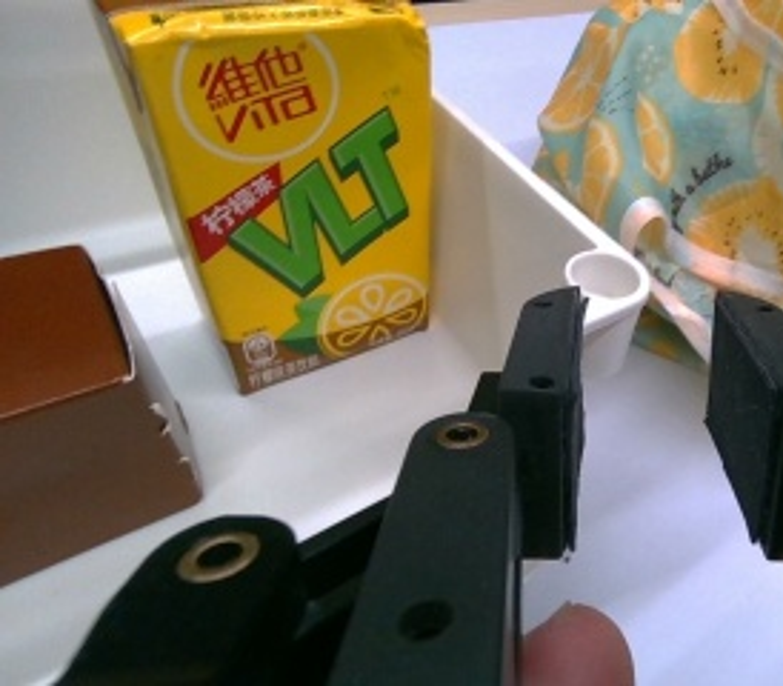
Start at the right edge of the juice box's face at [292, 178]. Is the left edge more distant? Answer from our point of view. No.
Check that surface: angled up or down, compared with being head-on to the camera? Down.
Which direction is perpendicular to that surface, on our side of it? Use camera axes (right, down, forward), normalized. x=0.42, y=0.63, z=-0.66
